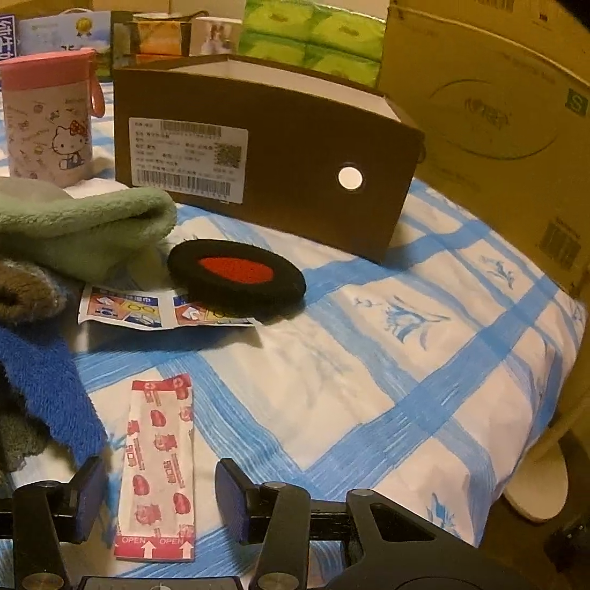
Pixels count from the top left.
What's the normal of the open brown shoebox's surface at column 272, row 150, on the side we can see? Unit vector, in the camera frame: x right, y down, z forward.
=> [-0.16, 0.55, -0.82]
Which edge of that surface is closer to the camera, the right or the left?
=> right
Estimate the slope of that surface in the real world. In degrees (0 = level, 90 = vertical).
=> 89°
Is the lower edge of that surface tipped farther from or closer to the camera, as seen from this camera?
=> farther
